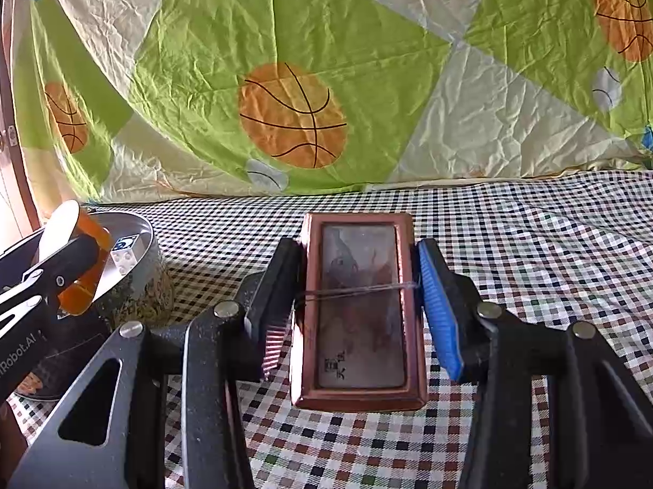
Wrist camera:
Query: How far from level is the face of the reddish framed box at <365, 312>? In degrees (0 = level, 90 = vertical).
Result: 32 degrees
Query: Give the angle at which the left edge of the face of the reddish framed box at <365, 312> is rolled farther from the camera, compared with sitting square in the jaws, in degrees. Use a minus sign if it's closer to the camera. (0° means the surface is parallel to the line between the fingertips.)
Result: 0
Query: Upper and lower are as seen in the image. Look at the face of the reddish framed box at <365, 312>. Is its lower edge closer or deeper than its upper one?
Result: closer
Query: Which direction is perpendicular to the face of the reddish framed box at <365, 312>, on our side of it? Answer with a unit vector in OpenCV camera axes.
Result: [-0.08, -0.47, -0.88]
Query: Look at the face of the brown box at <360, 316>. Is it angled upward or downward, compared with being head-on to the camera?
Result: up
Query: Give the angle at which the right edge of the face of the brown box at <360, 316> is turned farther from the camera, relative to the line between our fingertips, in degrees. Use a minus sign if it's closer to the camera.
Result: 1
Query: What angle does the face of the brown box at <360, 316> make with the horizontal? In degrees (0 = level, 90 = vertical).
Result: 32 degrees
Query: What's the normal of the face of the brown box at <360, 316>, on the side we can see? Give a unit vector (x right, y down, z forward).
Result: [-0.06, -0.47, -0.88]
